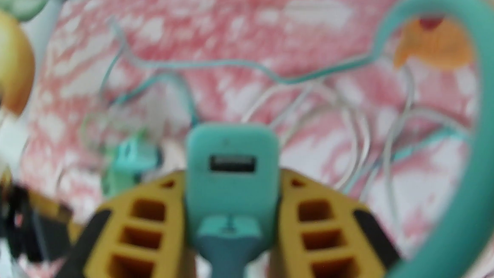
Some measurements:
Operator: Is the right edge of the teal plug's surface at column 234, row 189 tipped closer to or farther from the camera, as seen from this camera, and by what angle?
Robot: Closer to the camera by 3°.
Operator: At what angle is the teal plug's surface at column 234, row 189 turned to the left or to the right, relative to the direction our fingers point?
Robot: To the left by 3°.
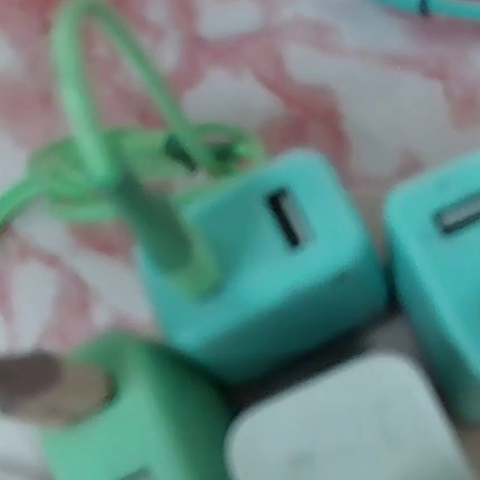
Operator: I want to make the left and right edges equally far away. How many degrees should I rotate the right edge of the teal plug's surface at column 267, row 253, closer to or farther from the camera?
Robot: Turn it farther from the camera by 13°.
